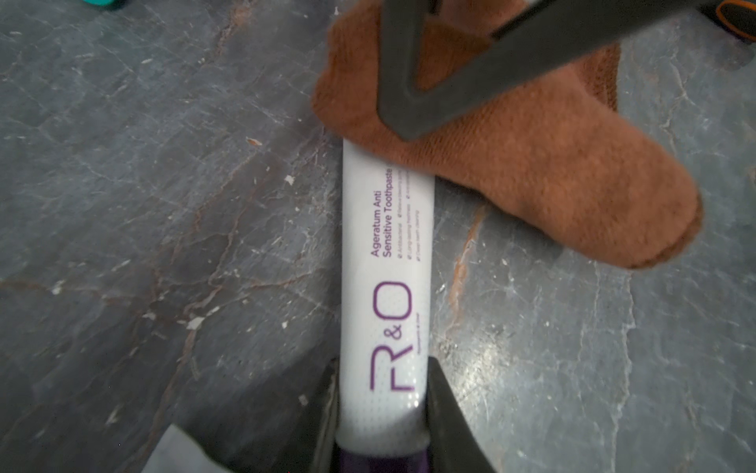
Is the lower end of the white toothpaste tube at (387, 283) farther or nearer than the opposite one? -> Nearer.
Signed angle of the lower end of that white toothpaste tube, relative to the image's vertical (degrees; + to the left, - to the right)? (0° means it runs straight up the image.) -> 3
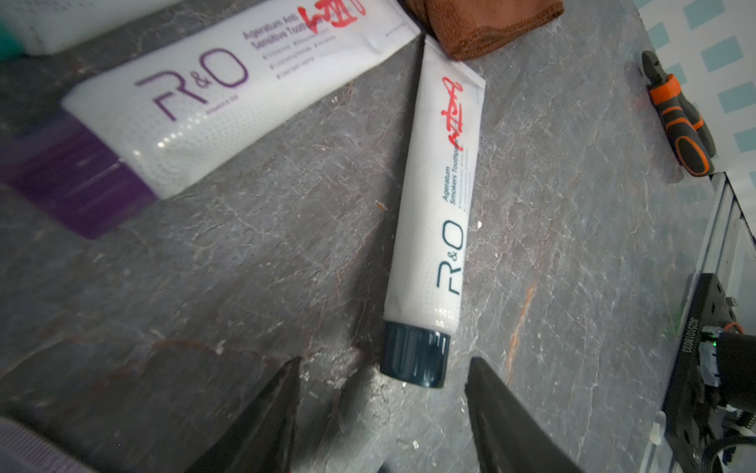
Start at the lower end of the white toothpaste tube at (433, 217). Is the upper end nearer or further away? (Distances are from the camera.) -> Further away.
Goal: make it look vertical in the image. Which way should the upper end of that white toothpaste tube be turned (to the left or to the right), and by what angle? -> Turn it to the left by 7°.
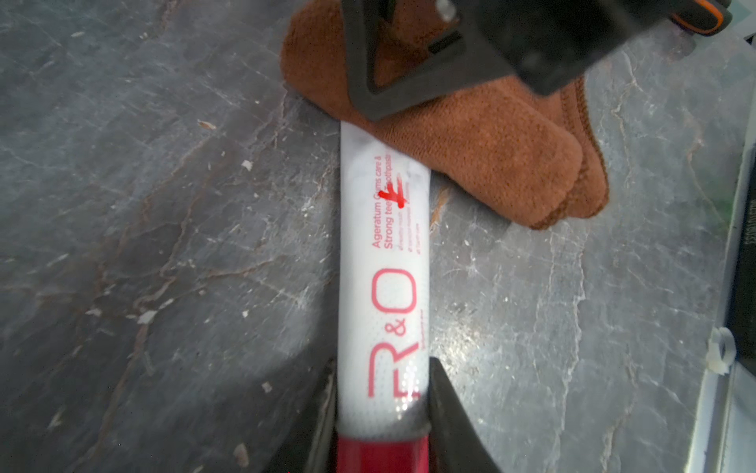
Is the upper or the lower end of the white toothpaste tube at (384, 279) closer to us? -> The lower end.
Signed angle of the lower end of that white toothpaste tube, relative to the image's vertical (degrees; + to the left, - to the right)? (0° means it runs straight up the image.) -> 0
